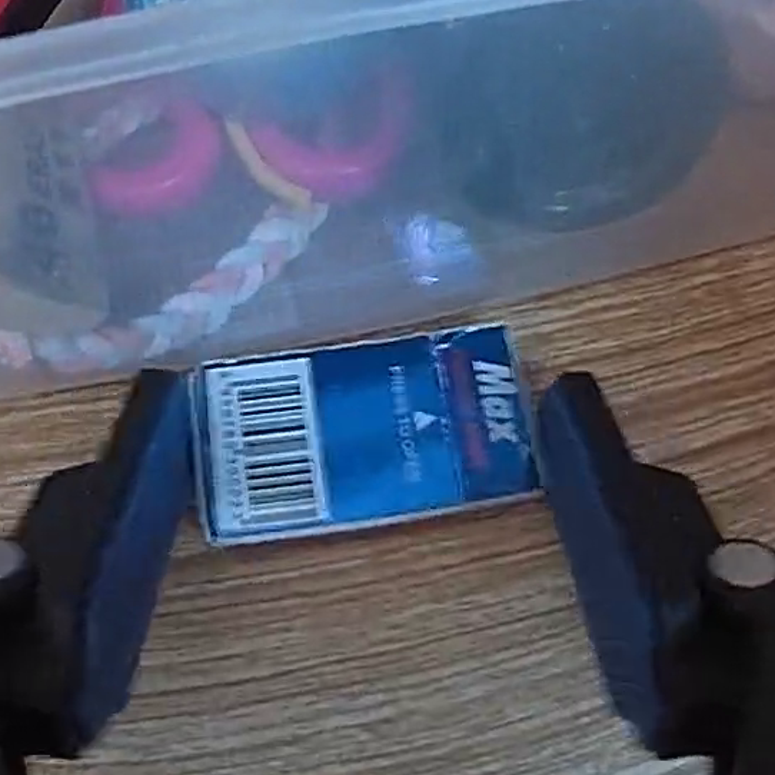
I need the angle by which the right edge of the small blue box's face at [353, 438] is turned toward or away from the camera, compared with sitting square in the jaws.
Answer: 2 degrees away.
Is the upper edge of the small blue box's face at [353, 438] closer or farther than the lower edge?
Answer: Farther.
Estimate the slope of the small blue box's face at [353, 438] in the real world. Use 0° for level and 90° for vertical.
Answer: 6 degrees.
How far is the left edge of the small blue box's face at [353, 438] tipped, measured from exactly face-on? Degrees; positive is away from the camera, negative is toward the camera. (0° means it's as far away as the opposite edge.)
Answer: -2
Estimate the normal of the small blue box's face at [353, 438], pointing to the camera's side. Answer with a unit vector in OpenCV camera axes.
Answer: x=0.07, y=-0.27, z=-0.96
